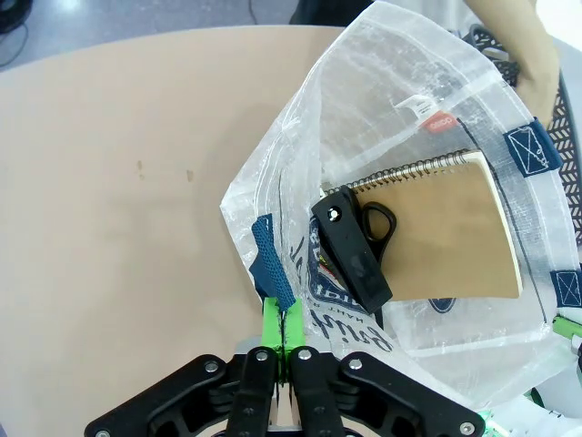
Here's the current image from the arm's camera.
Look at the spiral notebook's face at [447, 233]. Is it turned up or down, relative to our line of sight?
Down

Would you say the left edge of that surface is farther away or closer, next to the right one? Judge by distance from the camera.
Farther away

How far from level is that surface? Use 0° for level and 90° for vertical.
69°

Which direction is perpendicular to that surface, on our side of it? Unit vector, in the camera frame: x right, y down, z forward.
(-0.68, 0.50, -0.55)

